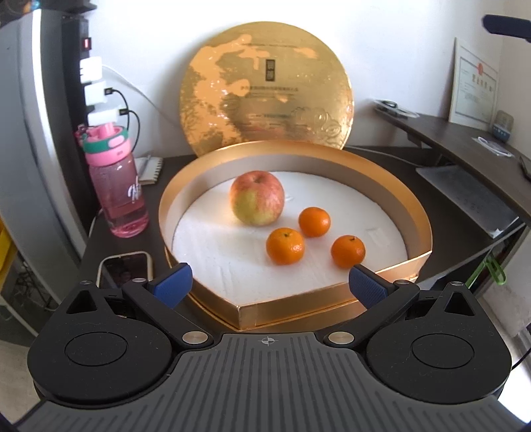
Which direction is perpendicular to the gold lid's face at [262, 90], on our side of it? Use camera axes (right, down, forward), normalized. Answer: (0.11, 0.31, -0.94)
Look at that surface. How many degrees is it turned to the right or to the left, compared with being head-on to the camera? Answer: 6° right
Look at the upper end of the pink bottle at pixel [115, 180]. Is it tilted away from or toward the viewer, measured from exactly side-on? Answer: toward
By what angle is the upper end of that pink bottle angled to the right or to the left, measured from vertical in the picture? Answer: 15° left
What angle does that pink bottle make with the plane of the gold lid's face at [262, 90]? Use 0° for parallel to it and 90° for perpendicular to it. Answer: 20°
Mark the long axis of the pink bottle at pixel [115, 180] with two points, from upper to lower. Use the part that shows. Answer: [103, 123] and [133, 236]
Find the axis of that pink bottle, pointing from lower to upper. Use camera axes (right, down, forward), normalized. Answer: (0.06, -0.79, -0.61)
